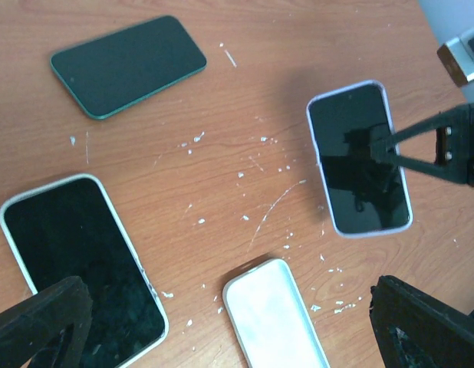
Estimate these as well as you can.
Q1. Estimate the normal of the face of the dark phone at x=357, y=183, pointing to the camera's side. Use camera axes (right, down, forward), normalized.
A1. (-0.38, 0.07, -0.92)

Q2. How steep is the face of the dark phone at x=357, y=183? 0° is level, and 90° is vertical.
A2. 52 degrees

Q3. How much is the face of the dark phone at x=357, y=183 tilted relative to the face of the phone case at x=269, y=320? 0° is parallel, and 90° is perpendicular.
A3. 52 degrees

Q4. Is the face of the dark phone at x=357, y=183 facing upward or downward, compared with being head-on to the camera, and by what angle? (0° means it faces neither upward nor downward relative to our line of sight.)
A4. Downward by 4 degrees

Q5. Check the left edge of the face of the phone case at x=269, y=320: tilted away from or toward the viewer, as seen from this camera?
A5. Toward the viewer

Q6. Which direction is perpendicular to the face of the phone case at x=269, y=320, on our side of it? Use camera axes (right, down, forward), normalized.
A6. (0.44, -0.24, -0.87)

